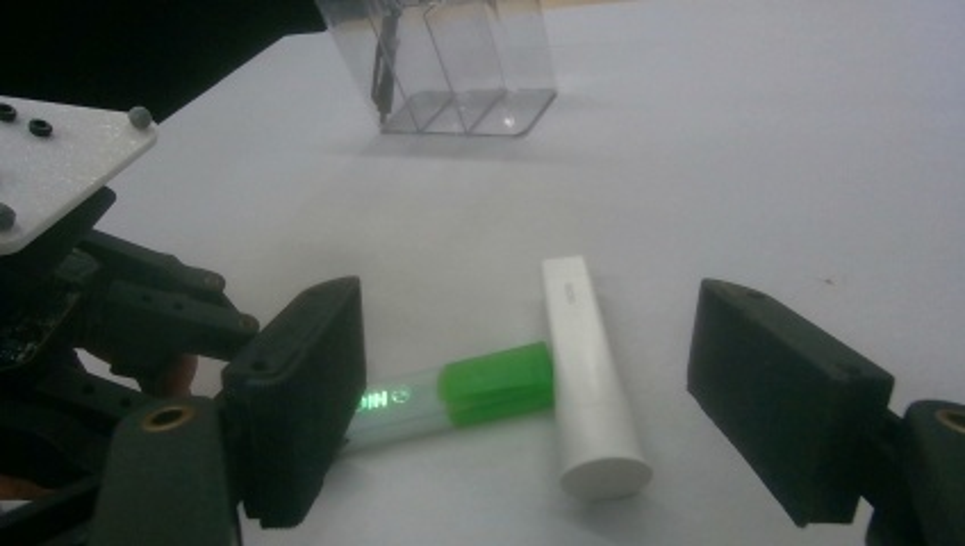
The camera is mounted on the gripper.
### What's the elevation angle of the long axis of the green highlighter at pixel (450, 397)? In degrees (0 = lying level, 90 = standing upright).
4°

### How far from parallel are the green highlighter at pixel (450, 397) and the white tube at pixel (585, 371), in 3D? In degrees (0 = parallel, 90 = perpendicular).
90°

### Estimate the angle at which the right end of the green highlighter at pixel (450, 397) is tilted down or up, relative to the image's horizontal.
up by 13°

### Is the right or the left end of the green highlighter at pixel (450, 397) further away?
left

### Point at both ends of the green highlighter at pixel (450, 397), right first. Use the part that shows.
(555, 374) and (342, 422)

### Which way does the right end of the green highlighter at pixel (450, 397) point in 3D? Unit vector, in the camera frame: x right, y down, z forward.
x=0.94, y=-0.26, z=-0.21

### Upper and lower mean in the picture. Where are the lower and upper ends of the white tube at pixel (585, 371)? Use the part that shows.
(611, 497) and (562, 257)

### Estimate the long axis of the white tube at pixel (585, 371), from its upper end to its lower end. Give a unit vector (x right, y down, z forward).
x=0.02, y=0.67, z=-0.74

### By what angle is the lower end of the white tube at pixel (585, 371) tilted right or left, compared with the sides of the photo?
right by 12°

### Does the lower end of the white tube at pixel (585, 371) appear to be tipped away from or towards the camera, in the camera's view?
towards

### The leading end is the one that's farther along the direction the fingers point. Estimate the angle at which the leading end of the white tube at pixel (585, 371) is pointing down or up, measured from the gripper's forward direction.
up by 24°

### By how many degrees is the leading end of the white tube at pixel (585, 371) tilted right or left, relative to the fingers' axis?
left by 1°

